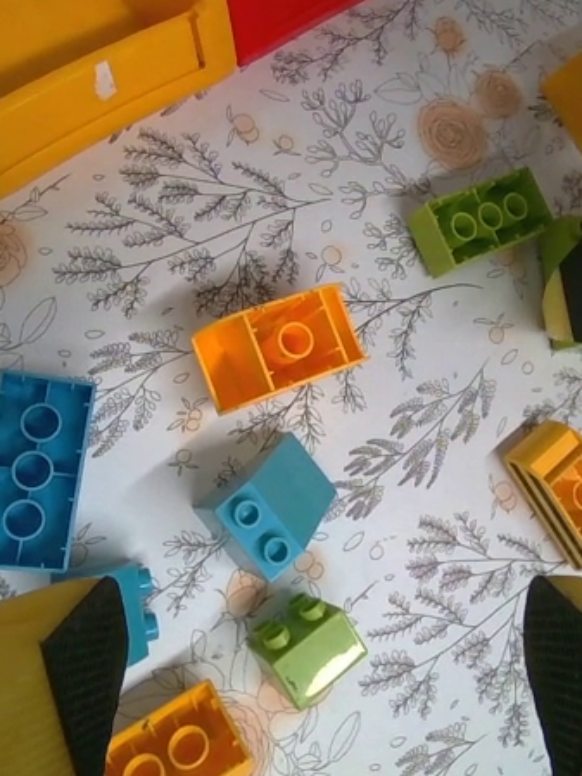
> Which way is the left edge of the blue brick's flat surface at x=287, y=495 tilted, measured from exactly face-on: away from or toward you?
toward
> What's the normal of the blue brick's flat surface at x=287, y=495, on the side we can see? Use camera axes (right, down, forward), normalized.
x=0.72, y=-0.51, z=-0.47
